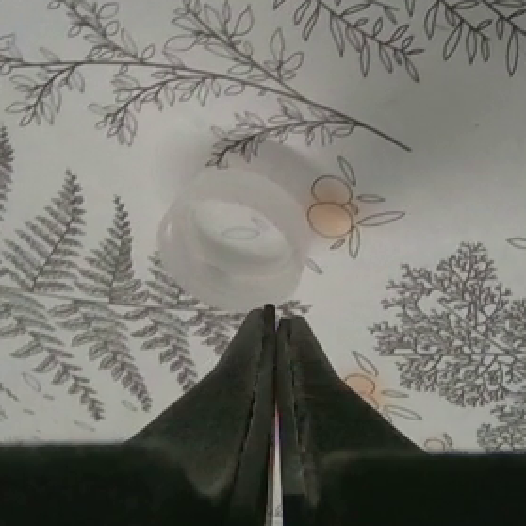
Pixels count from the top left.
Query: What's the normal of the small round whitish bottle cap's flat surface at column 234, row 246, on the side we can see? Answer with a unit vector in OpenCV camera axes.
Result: (-0.27, 0.59, -0.76)
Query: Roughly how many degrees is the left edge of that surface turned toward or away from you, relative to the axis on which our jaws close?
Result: away by 14 degrees
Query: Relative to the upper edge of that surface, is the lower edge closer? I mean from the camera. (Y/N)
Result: N
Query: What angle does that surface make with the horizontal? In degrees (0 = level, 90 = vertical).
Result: 2 degrees
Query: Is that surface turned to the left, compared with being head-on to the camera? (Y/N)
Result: Y
